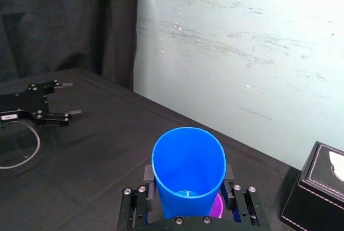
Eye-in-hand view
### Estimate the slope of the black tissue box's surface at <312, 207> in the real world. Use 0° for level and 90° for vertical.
90 deg

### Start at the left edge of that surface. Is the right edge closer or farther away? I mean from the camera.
Closer

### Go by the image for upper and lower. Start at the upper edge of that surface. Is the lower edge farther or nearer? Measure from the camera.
Farther

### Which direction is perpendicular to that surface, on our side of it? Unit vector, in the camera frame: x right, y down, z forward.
[-0.65, 0.37, -0.66]

